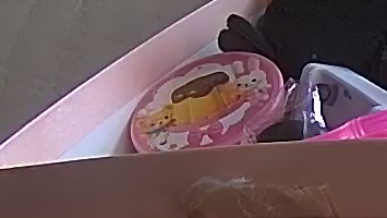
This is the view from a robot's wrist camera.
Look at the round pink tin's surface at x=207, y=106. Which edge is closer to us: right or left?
The right edge

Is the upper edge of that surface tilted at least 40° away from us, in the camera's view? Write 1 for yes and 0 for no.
1

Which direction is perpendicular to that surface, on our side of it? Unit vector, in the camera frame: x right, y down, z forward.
[-0.32, -0.76, -0.57]

